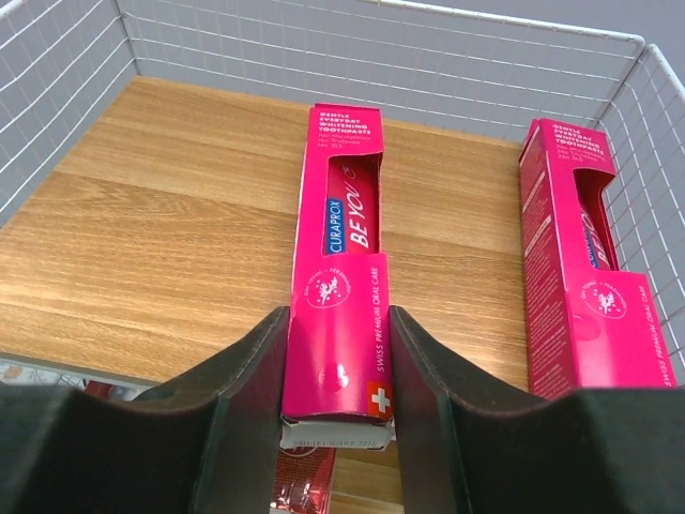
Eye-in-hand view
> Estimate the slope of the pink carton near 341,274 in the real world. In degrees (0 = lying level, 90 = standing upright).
8 degrees
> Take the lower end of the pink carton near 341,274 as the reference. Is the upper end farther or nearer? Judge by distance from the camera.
Farther
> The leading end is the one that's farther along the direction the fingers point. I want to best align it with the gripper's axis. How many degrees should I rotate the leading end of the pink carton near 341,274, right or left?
Turn it 1 degree right
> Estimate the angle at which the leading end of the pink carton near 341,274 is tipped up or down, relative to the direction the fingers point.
4 degrees down
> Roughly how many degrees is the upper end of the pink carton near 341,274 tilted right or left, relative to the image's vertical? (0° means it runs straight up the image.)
1 degree left
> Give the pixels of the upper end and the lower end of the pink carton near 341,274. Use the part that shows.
338,104 and 343,448
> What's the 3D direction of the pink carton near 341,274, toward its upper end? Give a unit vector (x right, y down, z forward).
(-0.01, -0.71, 0.70)
